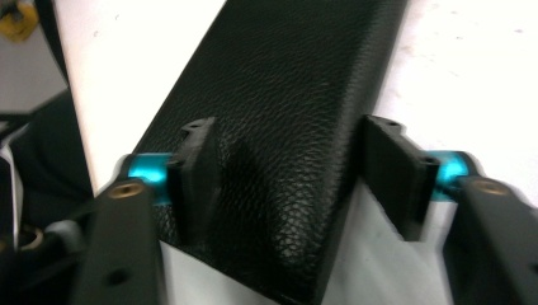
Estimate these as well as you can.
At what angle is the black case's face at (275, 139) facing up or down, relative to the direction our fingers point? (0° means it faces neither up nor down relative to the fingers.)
41° up
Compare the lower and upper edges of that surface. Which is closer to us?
The lower edge
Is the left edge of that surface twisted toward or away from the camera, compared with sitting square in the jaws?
Away from the camera
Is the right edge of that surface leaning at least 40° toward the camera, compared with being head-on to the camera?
No
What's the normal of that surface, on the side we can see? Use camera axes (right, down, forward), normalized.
(-0.29, -0.38, -0.88)
